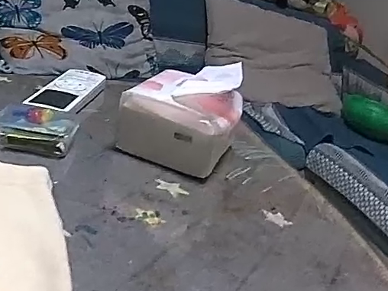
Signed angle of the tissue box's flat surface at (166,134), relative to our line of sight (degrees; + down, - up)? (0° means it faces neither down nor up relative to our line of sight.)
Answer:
11
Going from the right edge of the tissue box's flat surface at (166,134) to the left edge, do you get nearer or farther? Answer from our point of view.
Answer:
farther
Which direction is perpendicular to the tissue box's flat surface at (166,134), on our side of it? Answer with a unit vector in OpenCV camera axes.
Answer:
(-0.22, 0.20, -0.95)
